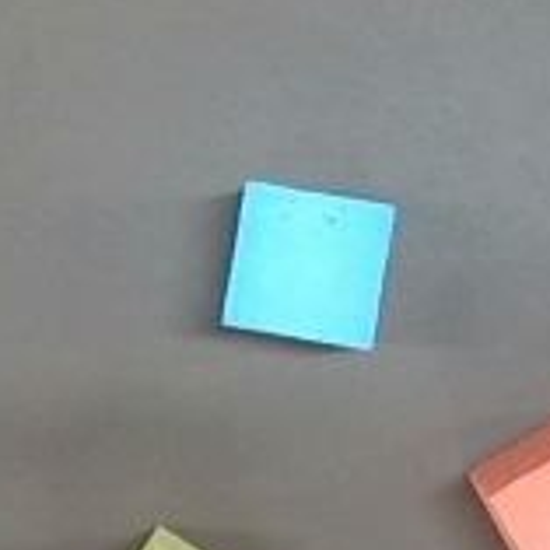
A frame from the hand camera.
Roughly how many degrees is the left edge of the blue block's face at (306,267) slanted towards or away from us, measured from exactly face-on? 4 degrees towards.
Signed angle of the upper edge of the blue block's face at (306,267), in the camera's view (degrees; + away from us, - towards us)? 1
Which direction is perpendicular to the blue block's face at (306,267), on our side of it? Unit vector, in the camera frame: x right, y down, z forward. x=0.05, y=-0.02, z=-1.00
